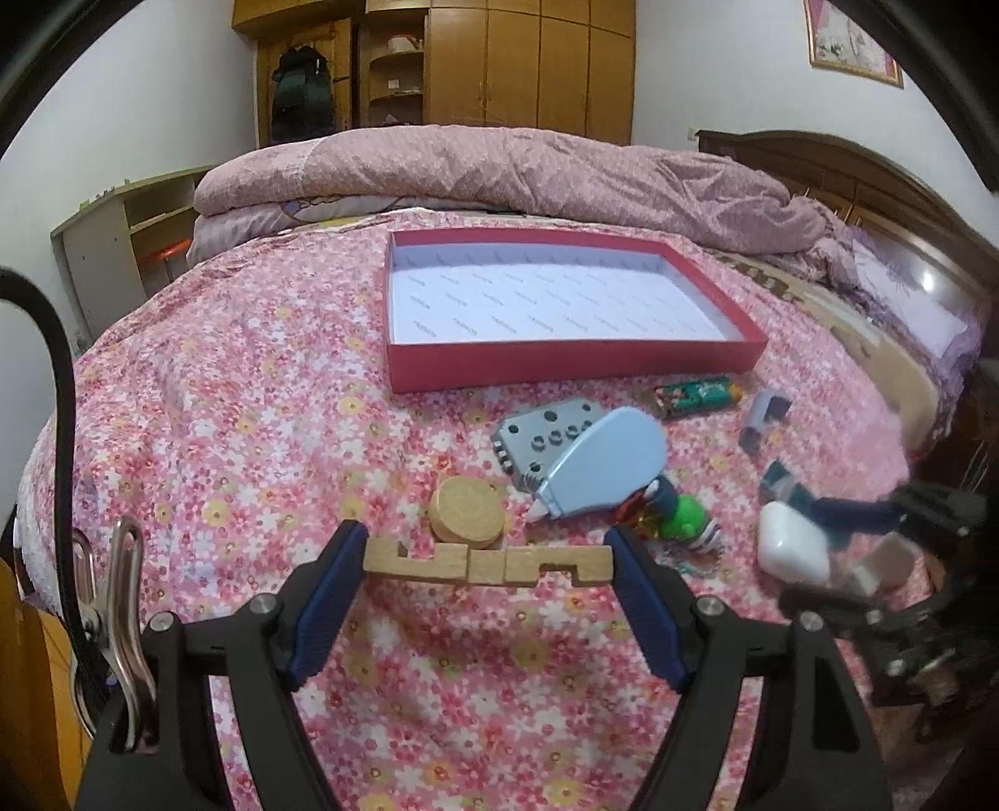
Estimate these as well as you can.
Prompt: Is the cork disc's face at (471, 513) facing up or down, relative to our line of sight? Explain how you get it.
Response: Normal (right, down, forward): x=0.15, y=-0.66, z=-0.74
Result: Up.

